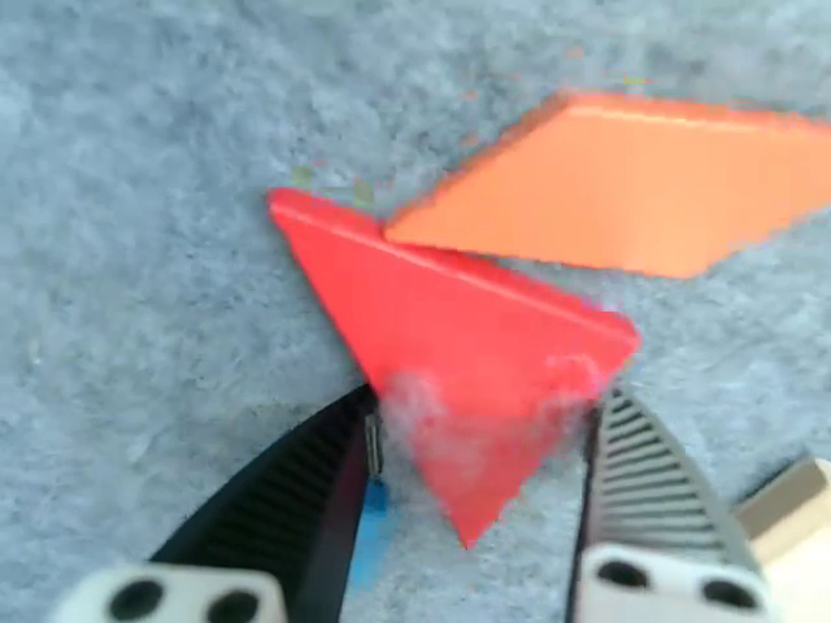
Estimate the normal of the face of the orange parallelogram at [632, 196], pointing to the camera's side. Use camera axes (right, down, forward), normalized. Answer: (-0.09, 0.65, -0.76)
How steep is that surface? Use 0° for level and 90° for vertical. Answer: 8°
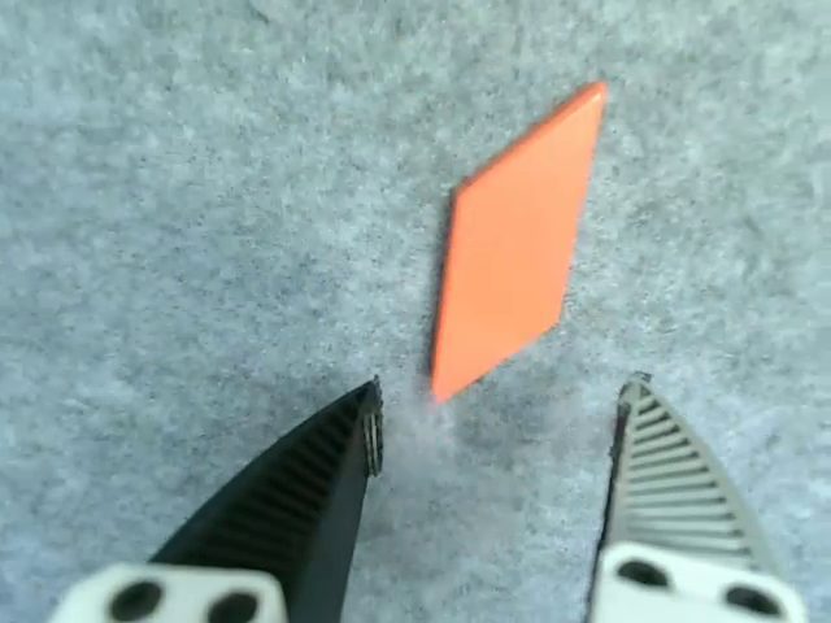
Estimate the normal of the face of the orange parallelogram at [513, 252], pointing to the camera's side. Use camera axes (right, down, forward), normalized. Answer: (0.08, 0.39, -0.92)
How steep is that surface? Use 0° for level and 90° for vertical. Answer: 5°
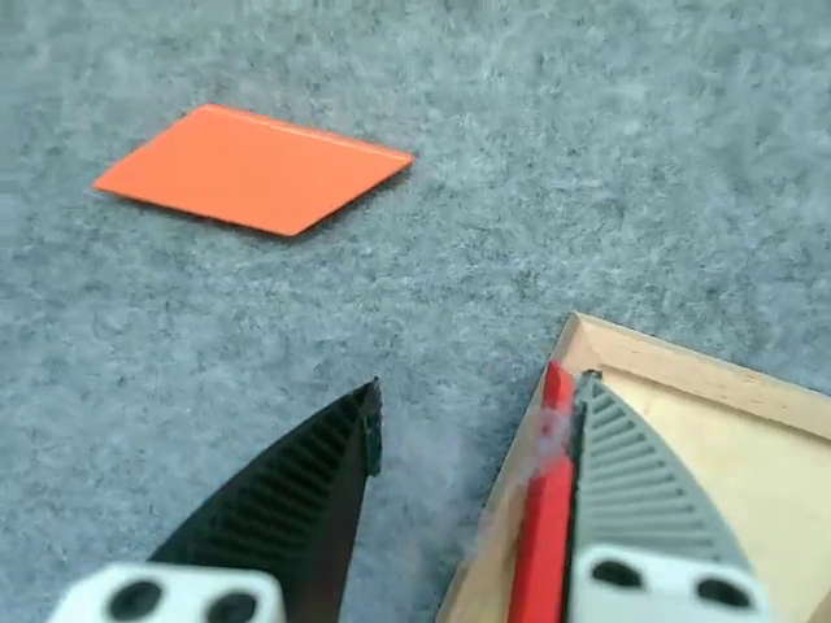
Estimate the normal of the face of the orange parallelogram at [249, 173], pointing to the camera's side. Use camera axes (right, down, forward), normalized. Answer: (0.01, 0.29, -0.96)
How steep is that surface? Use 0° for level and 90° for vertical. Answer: 1°
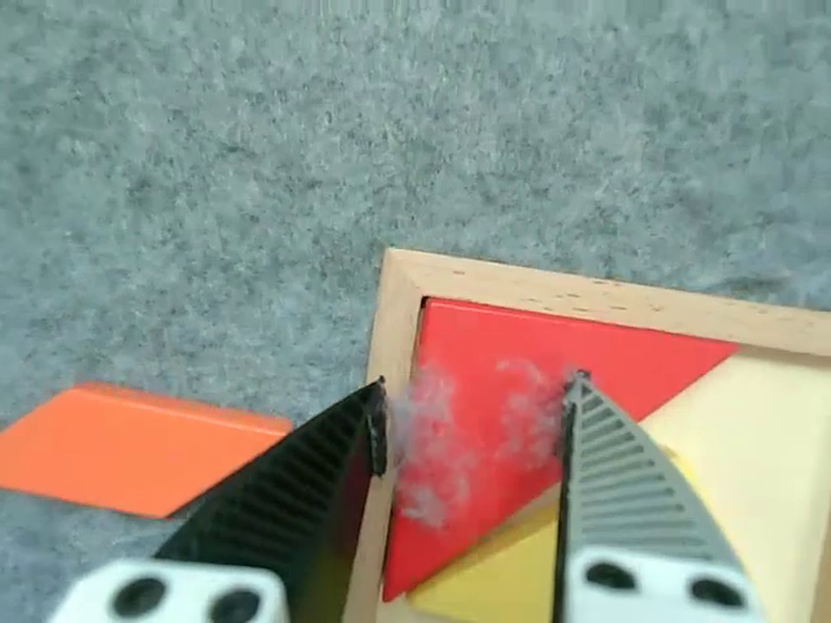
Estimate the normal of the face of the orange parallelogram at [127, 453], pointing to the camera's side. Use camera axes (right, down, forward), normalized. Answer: (0.03, 0.05, -1.00)
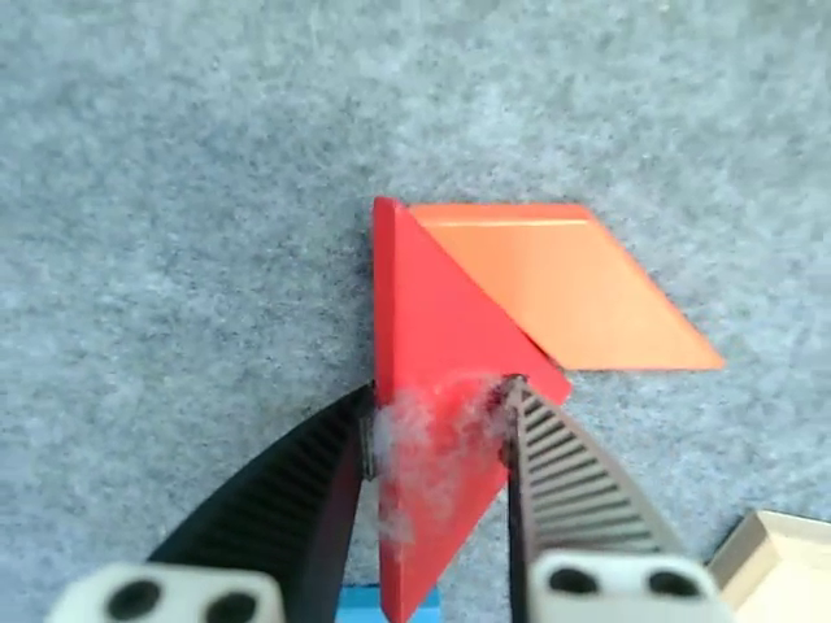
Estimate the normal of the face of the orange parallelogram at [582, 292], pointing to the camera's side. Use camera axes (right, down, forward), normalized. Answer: (-0.08, 0.55, -0.83)
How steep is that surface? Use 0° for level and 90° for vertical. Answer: 2°
